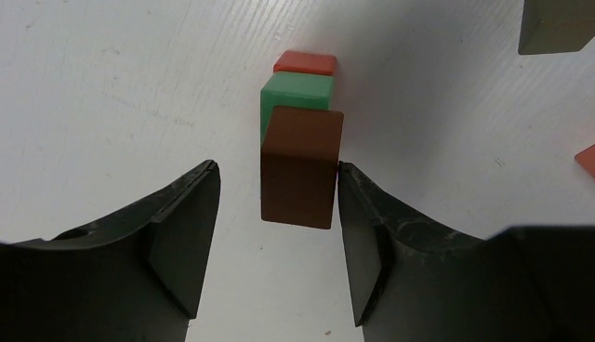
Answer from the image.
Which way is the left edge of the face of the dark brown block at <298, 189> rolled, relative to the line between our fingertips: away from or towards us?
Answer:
away
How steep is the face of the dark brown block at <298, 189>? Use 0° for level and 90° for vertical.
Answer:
6°
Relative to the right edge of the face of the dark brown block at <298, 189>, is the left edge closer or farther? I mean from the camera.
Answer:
farther
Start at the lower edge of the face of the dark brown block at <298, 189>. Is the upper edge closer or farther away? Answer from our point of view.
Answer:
closer
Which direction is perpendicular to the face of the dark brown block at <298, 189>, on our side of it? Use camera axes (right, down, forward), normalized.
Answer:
x=-0.14, y=0.61, z=-0.78
